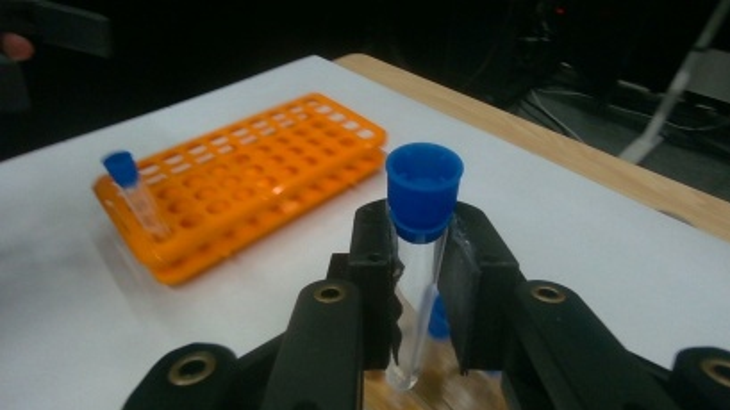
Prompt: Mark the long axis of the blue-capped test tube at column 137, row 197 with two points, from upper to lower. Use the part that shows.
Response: column 113, row 153 and column 160, row 239

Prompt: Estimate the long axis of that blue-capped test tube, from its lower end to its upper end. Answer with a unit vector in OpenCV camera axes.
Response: (0.07, -0.66, -0.75)

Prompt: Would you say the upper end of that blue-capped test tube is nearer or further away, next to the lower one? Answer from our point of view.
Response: Nearer.

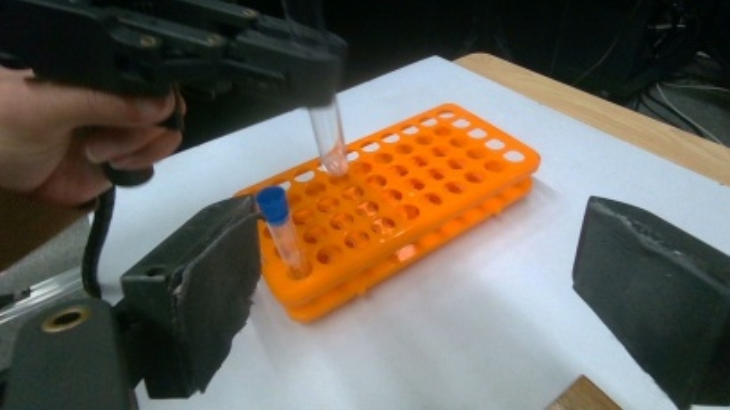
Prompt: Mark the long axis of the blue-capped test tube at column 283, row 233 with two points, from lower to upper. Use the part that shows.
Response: column 301, row 278 and column 266, row 188

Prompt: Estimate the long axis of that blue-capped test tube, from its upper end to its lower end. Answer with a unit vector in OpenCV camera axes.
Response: (0.08, 0.67, 0.74)

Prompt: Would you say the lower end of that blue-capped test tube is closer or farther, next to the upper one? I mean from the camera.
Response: Farther.

